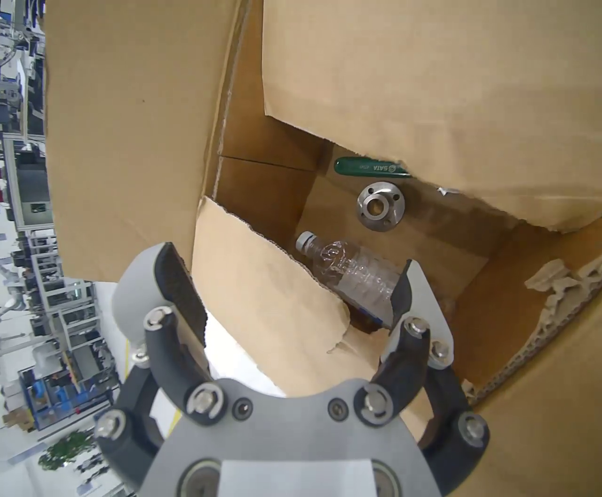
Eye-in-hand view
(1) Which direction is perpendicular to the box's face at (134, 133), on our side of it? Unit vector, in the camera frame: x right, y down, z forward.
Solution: [0.26, 0.61, -0.75]
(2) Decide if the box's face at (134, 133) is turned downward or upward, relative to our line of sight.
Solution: down
